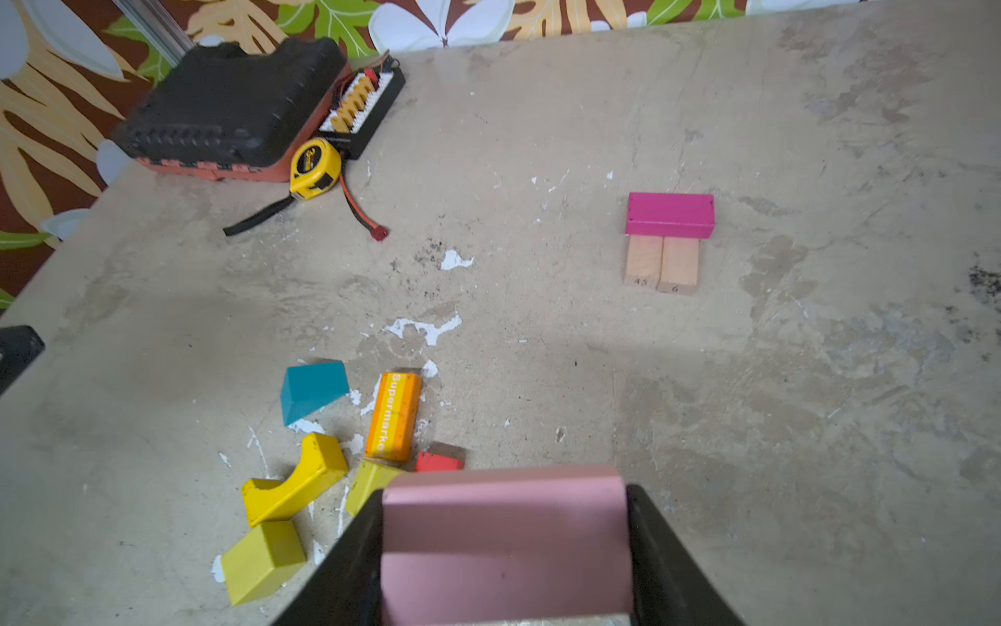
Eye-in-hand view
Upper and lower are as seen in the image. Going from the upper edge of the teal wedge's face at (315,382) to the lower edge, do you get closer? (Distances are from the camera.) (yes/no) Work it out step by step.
Normal (right, down, forward): x=0.48, y=-0.62, z=-0.62
Result: Yes

